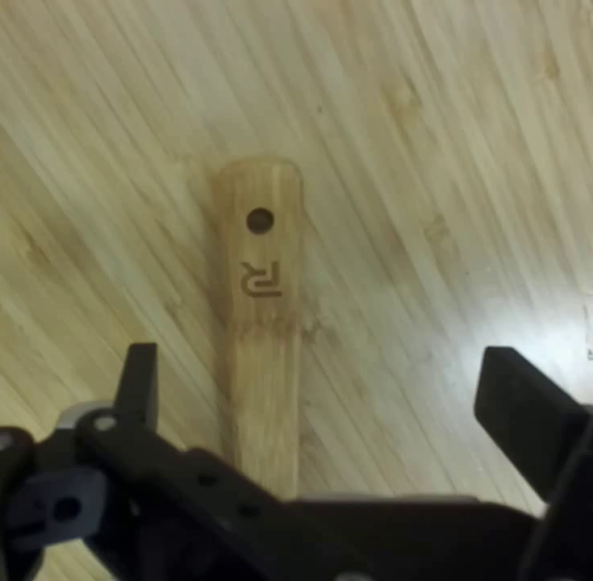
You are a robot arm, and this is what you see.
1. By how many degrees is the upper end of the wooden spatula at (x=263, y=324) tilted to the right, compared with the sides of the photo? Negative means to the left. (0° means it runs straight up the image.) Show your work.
Ends: upper (x=261, y=157); lower (x=265, y=497)
Result: -1
